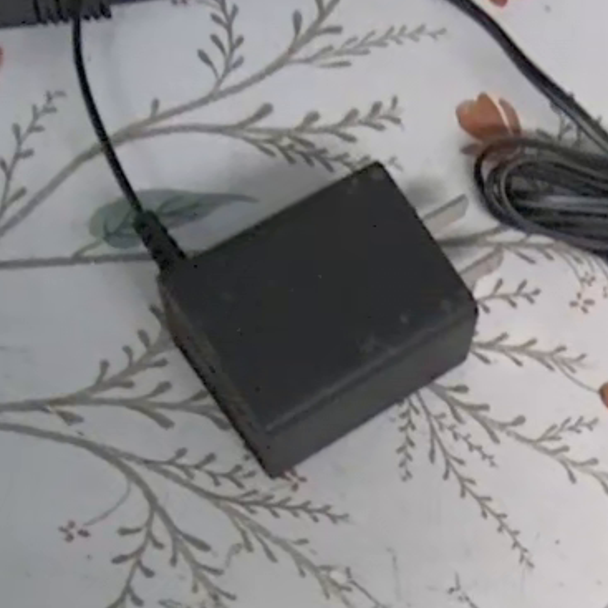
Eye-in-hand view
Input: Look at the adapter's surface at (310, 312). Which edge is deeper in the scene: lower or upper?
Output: Upper.
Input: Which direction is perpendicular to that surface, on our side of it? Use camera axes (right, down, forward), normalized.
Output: x=0.01, y=-0.44, z=-0.90
